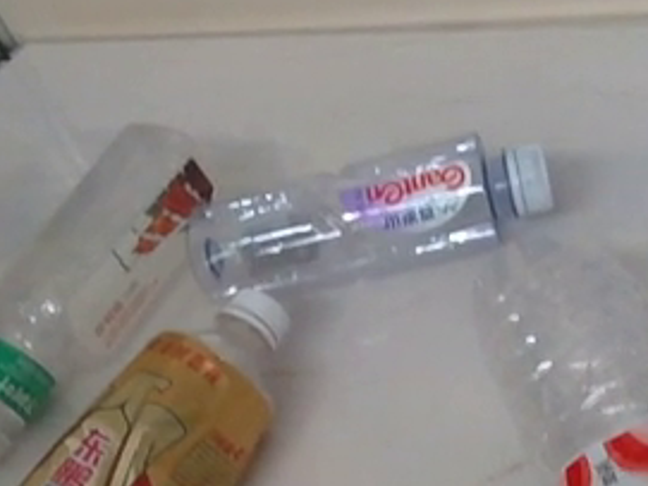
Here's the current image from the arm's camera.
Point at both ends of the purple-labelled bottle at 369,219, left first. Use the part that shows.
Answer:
193,262 and 549,177
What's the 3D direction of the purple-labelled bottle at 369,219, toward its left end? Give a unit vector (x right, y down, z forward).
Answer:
x=-0.93, y=0.22, z=0.29
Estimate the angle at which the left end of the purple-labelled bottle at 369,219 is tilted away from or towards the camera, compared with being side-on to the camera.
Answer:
15 degrees away from the camera.
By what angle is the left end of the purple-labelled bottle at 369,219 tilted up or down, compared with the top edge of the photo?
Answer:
13 degrees down.
